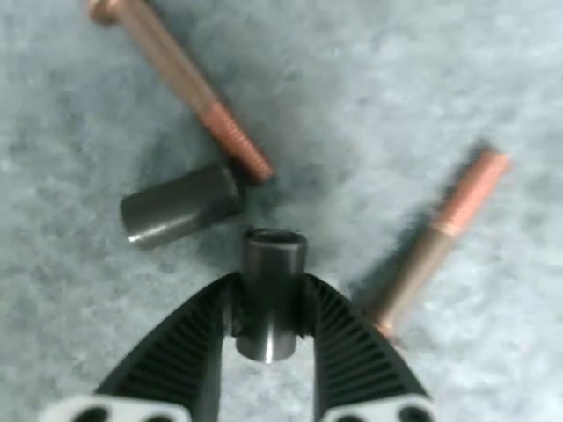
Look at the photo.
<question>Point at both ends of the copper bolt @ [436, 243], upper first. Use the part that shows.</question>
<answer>[500, 151] and [376, 328]</answer>
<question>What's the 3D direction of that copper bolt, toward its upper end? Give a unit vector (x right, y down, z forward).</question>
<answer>(0.54, -0.83, -0.11)</answer>
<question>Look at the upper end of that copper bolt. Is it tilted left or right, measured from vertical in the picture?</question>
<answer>right</answer>
